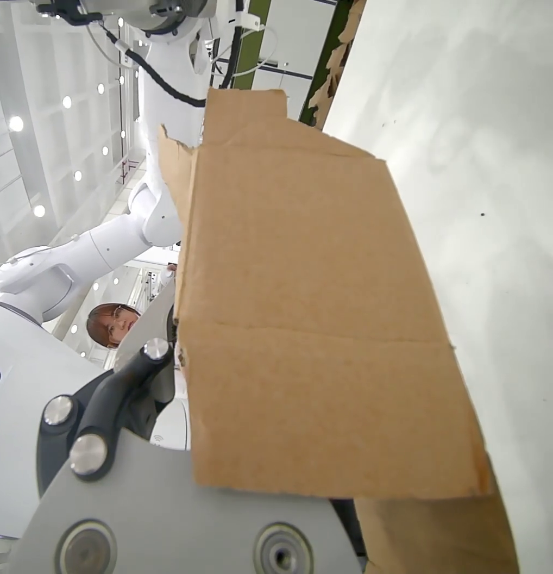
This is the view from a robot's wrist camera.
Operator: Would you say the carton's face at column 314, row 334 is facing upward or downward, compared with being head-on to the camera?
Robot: up
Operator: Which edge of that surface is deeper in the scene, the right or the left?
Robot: right
